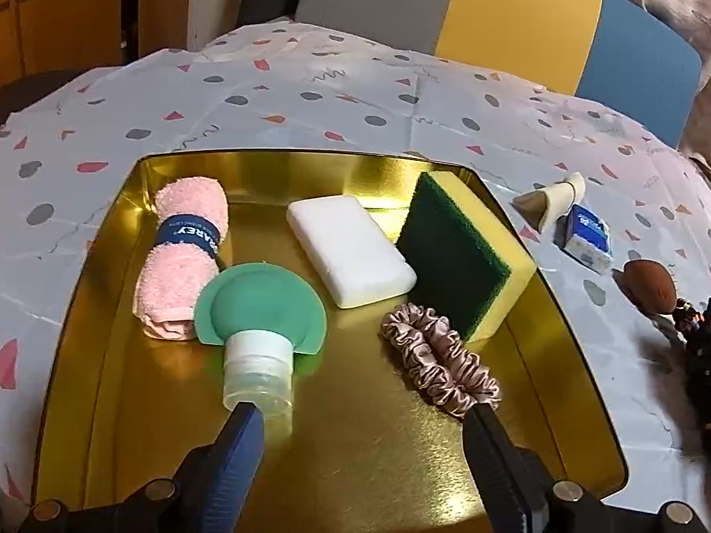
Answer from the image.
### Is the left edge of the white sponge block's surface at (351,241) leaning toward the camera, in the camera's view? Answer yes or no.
yes

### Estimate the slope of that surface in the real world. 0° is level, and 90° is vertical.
2°

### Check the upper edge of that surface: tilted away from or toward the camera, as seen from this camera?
away from the camera

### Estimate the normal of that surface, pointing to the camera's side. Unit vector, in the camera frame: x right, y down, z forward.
[0.19, -0.68, -0.70]

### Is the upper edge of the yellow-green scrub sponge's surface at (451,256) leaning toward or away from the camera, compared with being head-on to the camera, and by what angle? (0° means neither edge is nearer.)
3° toward the camera

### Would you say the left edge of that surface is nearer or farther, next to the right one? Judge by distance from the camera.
farther

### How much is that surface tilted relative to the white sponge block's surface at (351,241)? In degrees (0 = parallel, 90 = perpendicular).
83°

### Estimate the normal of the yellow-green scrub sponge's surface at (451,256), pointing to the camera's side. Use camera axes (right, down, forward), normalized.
[-0.89, 0.06, -0.46]

